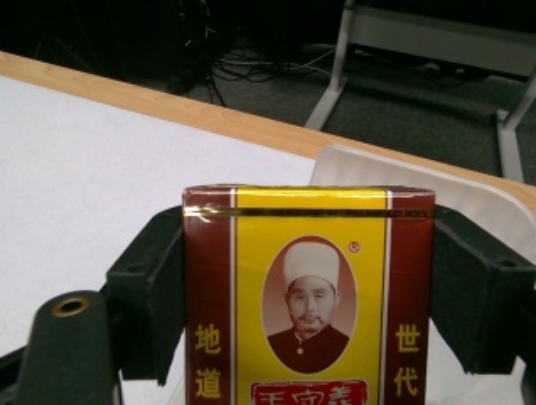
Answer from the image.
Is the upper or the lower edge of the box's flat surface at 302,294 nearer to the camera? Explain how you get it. Normal (right, down, forward): x=0.02, y=0.08, z=-1.00
Result: Upper.
